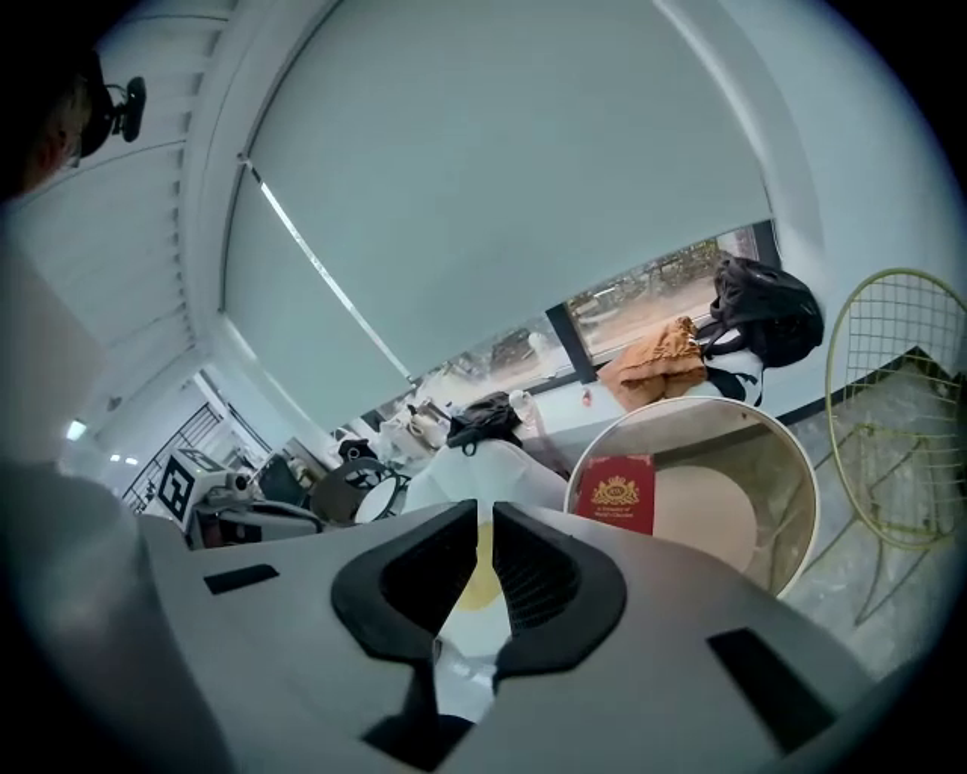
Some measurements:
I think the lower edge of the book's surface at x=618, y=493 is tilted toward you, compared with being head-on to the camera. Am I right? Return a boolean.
True
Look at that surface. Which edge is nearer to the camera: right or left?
The right edge.
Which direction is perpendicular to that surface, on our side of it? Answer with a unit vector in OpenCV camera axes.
x=-0.57, y=-0.73, z=-0.37
